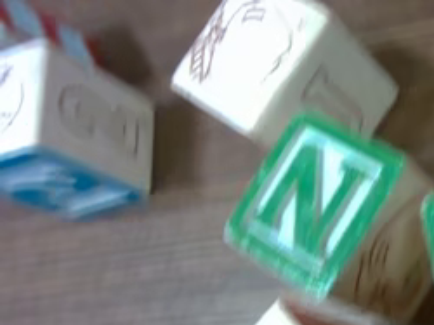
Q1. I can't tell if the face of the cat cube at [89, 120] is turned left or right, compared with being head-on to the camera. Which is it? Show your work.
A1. Normal (right, down, forward): [0.71, -0.28, -0.65]
Result: Right

